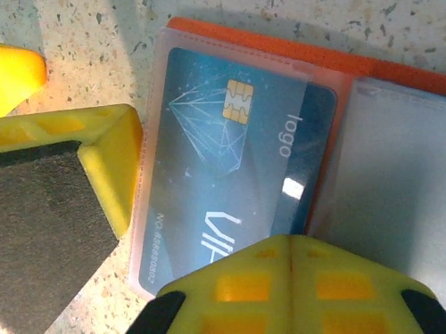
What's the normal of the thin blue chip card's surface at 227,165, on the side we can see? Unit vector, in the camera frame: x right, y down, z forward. (-0.59, 0.23, -0.78)
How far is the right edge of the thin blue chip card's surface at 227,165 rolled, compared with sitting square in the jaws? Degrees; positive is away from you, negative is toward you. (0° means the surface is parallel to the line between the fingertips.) -25
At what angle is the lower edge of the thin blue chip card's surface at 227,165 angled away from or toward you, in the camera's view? away by 16°
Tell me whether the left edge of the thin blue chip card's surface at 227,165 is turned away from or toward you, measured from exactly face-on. away
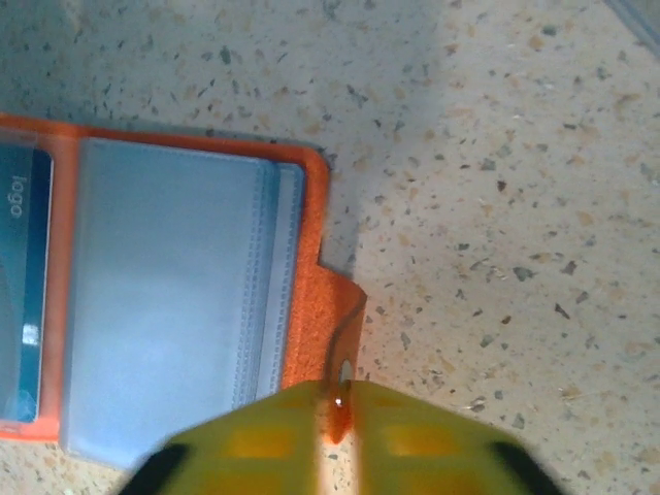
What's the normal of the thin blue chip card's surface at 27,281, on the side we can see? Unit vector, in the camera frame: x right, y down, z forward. (0.00, 0.13, -0.99)
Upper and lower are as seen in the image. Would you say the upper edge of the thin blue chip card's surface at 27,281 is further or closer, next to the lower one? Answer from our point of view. closer
